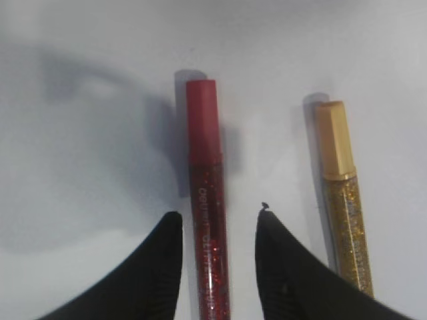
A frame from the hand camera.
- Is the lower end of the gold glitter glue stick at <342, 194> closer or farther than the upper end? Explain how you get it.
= Ends: lower <356, 296>; upper <329, 102>
Axis, upper to lower (right, down, forward): x=0.23, y=0.93, z=0.29
Result: farther
